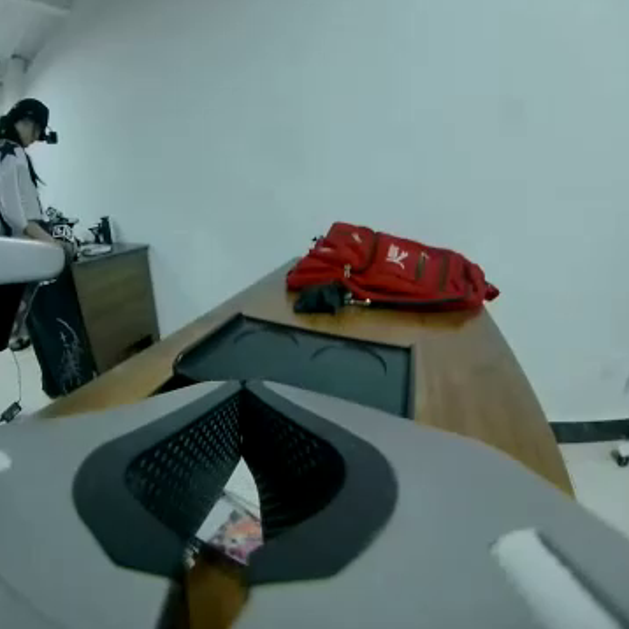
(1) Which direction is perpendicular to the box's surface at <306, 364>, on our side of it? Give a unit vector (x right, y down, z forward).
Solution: (0.00, -0.88, -0.47)
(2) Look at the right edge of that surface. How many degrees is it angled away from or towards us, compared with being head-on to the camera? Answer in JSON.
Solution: {"direction": "away", "degrees": 1}
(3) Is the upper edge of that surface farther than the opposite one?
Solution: Yes.
